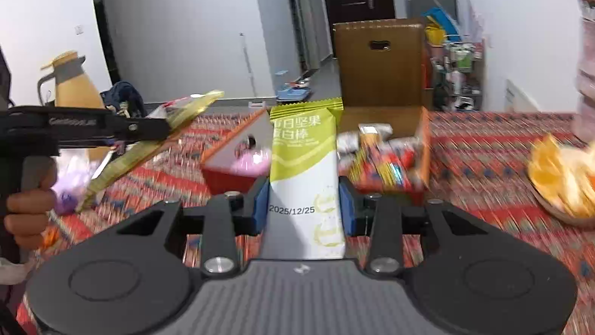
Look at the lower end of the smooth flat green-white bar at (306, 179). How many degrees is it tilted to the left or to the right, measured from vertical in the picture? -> 0 degrees
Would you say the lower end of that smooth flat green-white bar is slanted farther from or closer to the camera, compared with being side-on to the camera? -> closer to the camera
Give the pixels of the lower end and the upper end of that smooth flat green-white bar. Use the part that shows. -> (306, 259) and (307, 98)
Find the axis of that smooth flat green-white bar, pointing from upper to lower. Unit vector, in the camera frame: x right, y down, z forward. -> (-0.03, 0.77, -0.64)
